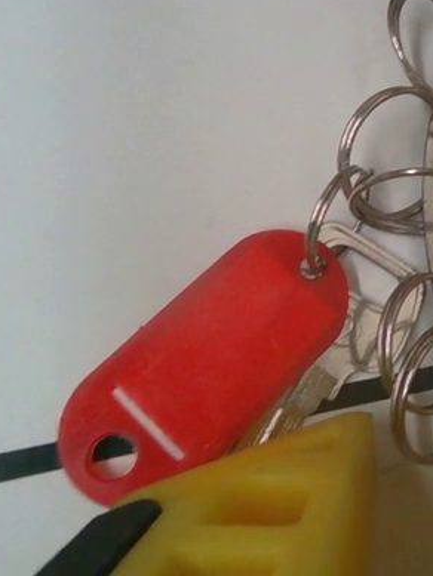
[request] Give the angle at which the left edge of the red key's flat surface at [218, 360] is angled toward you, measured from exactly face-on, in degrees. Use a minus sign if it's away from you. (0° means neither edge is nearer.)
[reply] -4
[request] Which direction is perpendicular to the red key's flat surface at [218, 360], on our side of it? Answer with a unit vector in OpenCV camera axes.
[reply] (-0.08, -0.11, -0.99)
